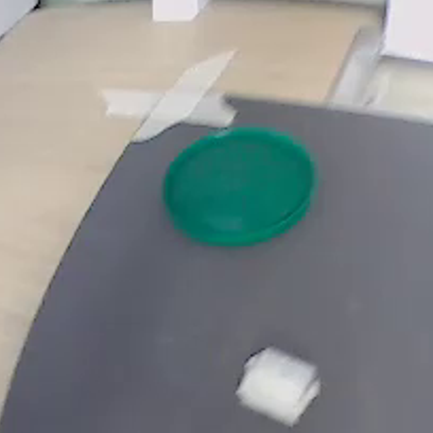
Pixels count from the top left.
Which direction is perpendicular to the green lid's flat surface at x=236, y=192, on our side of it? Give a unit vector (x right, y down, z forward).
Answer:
(-0.16, -0.67, -0.72)
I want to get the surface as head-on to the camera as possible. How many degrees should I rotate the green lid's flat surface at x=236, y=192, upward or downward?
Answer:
Turn it down by 45 deg.
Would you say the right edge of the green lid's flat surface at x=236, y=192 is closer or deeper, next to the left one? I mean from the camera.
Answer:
Closer.
